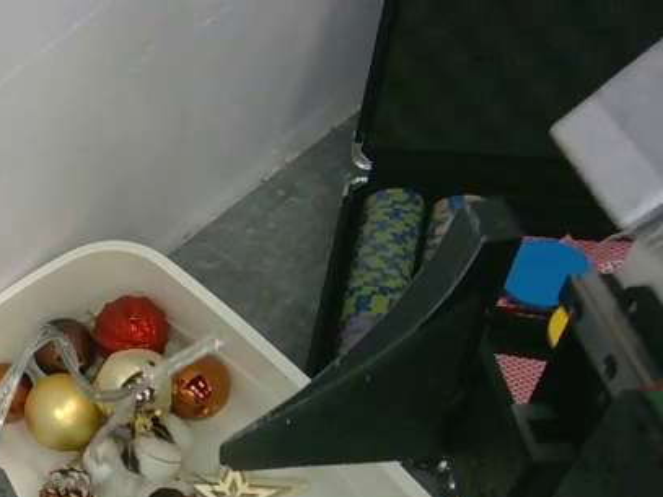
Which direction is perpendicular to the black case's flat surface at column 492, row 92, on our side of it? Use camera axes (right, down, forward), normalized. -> (-0.08, 0.56, -0.83)
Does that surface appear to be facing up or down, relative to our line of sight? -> down
